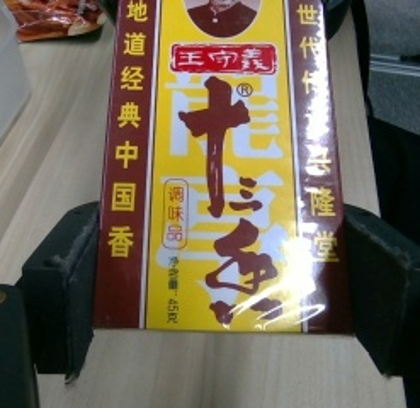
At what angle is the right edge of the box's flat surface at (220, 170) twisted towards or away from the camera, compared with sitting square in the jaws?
1° towards the camera
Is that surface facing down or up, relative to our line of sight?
up
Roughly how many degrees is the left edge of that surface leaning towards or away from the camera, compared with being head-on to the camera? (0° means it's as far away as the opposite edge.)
4° towards the camera
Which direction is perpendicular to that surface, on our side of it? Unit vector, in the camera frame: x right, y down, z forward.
x=0.04, y=-0.26, z=-0.97
